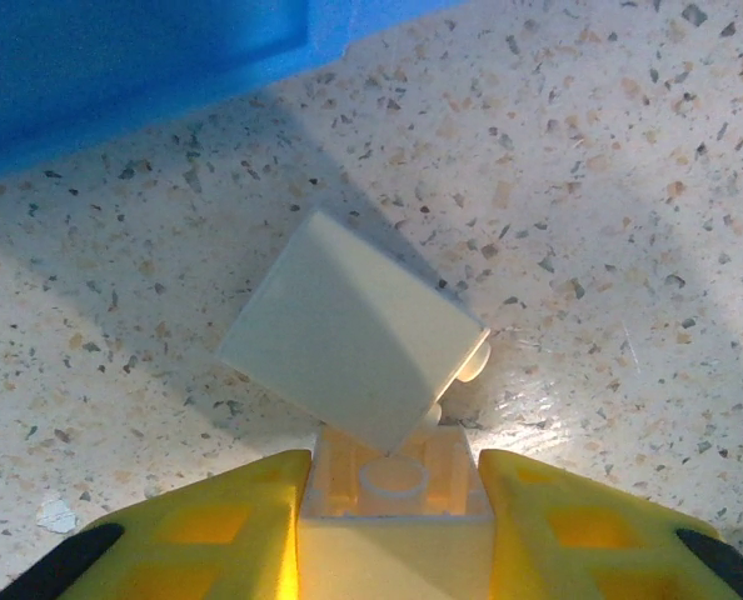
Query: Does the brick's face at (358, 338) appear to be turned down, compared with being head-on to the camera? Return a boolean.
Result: true
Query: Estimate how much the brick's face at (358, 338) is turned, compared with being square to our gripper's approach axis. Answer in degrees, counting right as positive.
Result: 6
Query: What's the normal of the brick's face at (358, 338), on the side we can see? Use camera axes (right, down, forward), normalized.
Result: [0.04, 0.21, -0.98]
